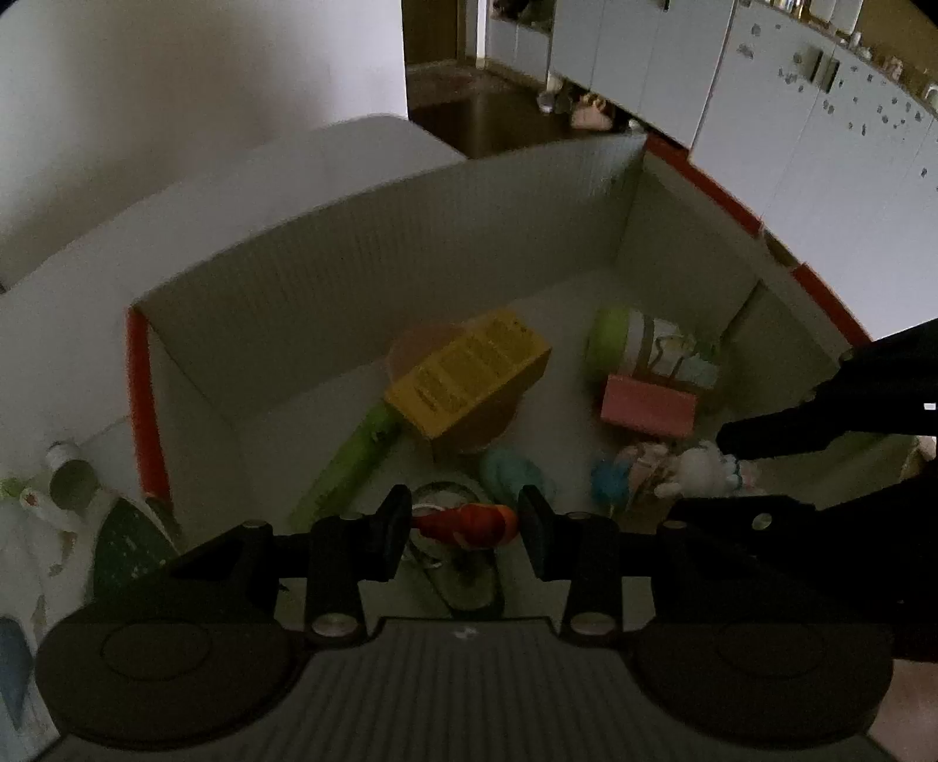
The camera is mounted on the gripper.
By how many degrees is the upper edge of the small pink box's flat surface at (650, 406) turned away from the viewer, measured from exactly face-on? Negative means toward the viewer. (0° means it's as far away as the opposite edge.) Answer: 8
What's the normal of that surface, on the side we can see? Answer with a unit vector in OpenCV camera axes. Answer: (-0.10, -0.19, -0.98)
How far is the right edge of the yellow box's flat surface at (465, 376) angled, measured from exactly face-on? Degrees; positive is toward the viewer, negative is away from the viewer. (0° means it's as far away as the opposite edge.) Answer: -4
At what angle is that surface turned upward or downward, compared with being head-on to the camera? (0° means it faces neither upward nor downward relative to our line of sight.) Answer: upward by 28 degrees
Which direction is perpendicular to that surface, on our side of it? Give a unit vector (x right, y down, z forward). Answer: (0.06, -0.45, -0.89)
